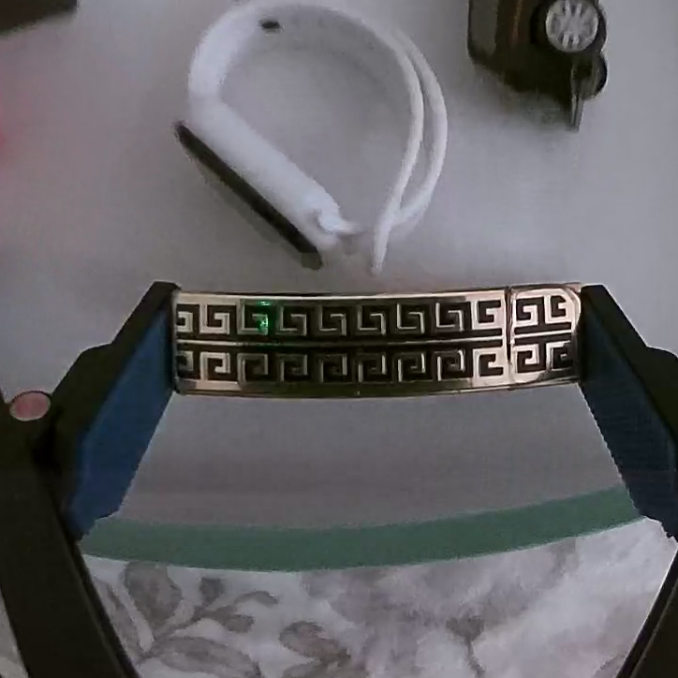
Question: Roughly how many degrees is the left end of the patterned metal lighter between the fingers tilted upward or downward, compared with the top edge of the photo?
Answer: downward by 2 degrees

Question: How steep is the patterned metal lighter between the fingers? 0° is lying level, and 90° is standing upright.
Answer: 6 degrees

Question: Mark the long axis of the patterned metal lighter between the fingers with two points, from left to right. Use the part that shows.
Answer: column 171, row 345 and column 583, row 332

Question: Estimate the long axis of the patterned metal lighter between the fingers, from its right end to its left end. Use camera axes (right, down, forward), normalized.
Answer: (-1.00, 0.02, 0.02)

